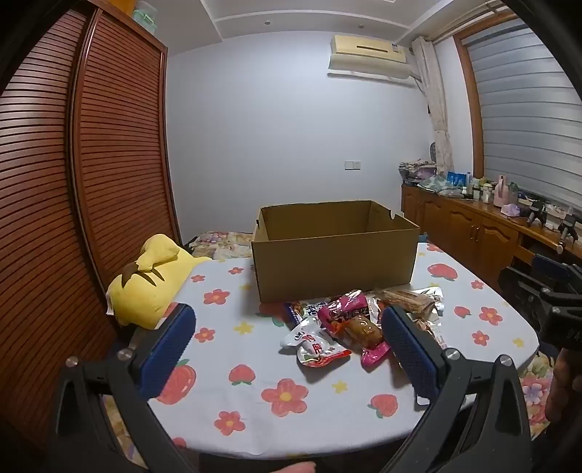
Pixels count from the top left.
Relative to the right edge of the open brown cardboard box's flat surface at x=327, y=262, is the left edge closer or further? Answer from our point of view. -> closer
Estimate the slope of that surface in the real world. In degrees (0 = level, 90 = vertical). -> 88°
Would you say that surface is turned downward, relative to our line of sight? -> yep
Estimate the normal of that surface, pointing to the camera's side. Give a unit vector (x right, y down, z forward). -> (0.08, 0.40, -0.91)
